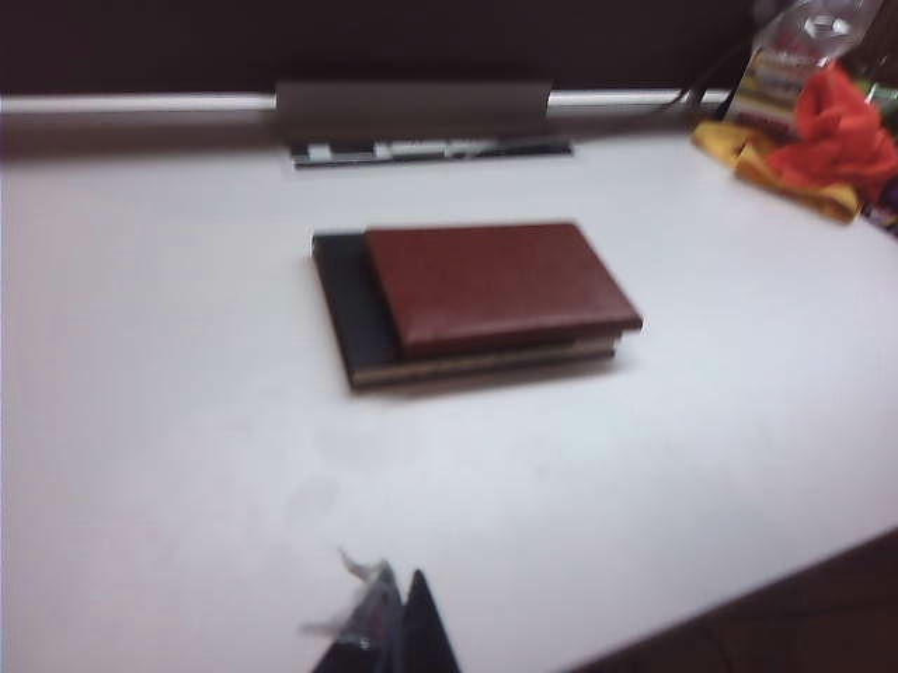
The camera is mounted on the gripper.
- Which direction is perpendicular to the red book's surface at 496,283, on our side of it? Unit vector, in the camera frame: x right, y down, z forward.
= (0.18, -0.69, -0.70)
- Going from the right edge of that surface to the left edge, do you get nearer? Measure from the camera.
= Yes
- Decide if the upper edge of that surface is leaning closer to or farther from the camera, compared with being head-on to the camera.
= Farther
